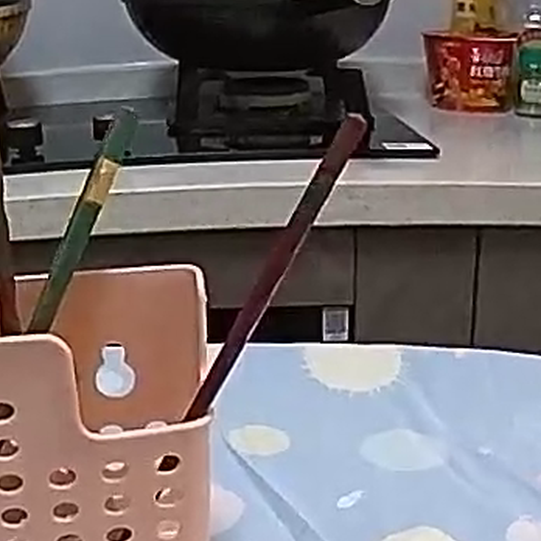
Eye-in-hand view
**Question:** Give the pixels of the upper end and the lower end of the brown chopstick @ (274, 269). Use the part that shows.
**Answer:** (359, 114) and (189, 424)

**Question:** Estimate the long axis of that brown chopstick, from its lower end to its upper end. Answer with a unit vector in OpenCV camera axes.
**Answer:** (0.47, -0.87, -0.16)

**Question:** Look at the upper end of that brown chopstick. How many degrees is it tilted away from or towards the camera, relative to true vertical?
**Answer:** 8 degrees away

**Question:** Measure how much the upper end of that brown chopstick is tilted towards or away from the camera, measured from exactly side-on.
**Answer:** 9 degrees towards

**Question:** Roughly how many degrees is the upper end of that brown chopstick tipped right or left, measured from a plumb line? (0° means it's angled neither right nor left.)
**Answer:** 28 degrees right

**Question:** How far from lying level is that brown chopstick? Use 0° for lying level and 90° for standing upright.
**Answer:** 61 degrees

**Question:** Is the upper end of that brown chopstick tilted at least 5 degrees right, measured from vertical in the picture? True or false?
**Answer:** True

